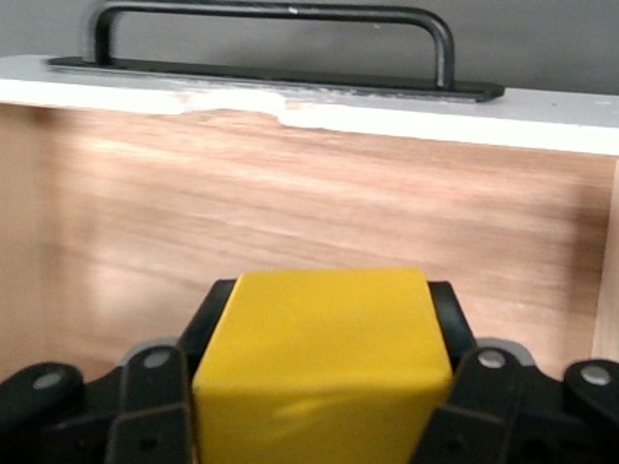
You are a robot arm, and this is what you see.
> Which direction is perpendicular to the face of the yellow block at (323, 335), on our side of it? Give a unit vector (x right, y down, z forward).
x=-0.02, y=-0.90, z=-0.43
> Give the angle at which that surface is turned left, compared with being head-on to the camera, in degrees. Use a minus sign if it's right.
2
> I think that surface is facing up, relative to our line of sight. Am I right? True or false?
true
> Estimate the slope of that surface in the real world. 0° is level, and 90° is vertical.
89°
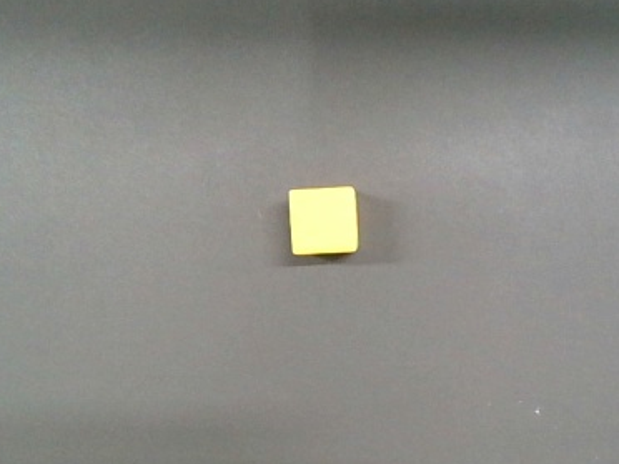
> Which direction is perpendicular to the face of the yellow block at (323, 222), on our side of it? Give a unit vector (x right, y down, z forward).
x=-0.06, y=0.00, z=-1.00
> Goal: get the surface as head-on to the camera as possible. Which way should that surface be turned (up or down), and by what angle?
turn it 1° down
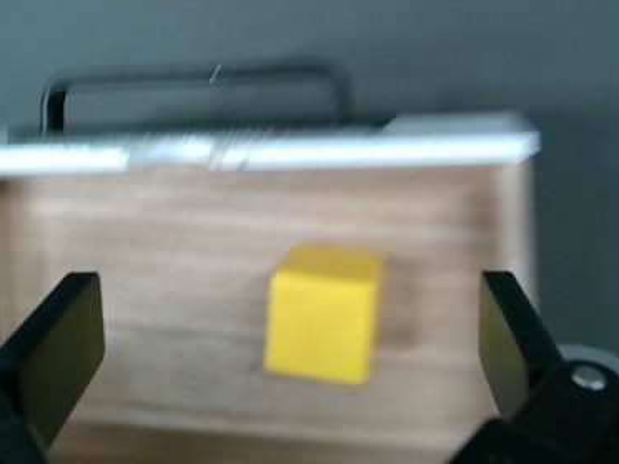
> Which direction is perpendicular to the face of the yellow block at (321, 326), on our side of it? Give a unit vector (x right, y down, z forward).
x=-0.21, y=0.31, z=-0.93
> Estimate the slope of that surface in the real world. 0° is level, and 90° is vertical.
2°
